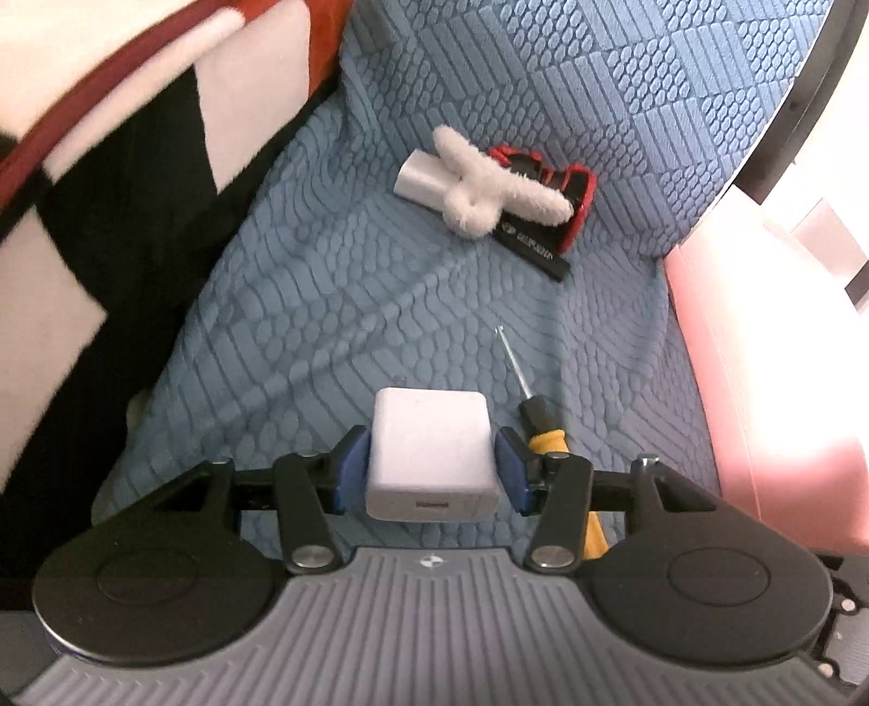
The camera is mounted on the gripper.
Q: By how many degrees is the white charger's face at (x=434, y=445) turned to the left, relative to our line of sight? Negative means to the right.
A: -4
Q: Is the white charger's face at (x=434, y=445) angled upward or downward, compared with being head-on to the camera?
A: upward
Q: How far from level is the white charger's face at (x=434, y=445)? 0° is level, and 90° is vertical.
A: 17°
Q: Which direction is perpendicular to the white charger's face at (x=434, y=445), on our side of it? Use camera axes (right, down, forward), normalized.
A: (0.06, -0.68, -0.73)
